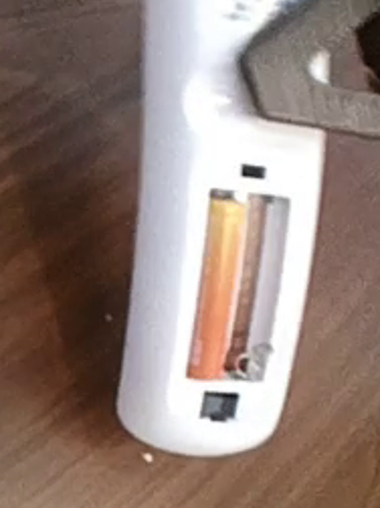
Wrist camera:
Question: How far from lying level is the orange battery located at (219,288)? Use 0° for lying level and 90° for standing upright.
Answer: 31°

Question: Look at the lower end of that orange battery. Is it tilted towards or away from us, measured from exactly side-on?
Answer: away from us

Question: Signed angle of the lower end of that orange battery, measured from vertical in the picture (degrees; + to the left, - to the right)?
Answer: 8

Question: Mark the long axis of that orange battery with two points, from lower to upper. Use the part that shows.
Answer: (203,381) and (230,193)

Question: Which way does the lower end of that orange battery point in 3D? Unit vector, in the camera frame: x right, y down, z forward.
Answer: x=-0.14, y=0.98, z=0.16

